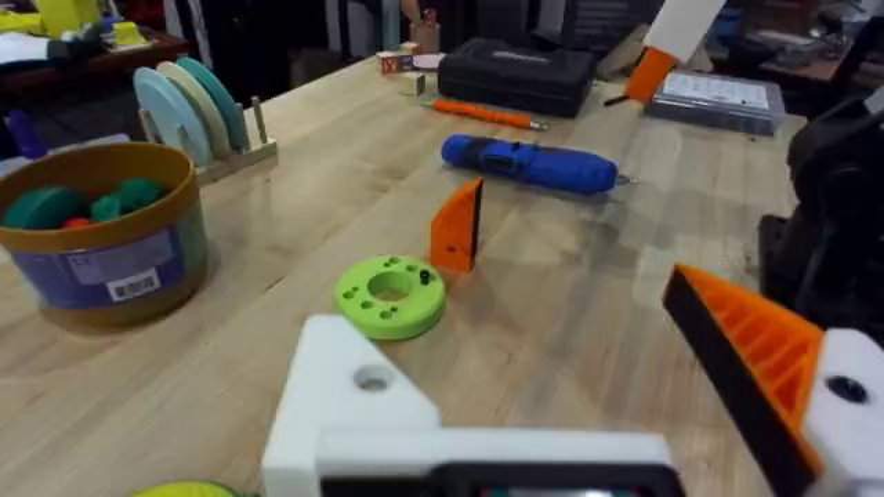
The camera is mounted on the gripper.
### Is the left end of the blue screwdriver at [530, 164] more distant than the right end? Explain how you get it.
Ends: left [442, 146]; right [622, 182]
Axis, right to left (right, down, forward): [-0.91, -0.25, 0.34]
Result: yep

